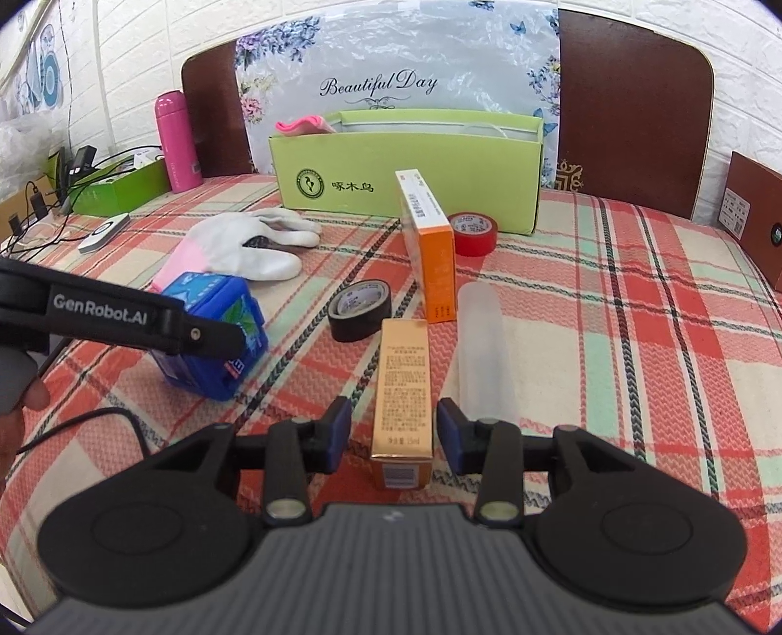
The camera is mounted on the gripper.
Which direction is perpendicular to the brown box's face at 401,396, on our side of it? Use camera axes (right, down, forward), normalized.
(-0.04, -0.76, -0.64)

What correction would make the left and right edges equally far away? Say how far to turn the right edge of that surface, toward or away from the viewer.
turn it 1 degree away from the viewer

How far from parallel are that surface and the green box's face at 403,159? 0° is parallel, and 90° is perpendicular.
87 degrees

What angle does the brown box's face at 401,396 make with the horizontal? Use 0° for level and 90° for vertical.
1 degree

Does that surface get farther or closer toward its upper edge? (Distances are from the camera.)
farther

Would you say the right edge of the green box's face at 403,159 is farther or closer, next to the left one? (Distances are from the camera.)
closer

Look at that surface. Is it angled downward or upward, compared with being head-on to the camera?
downward

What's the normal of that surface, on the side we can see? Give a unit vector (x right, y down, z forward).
(-0.38, 0.64, -0.67)

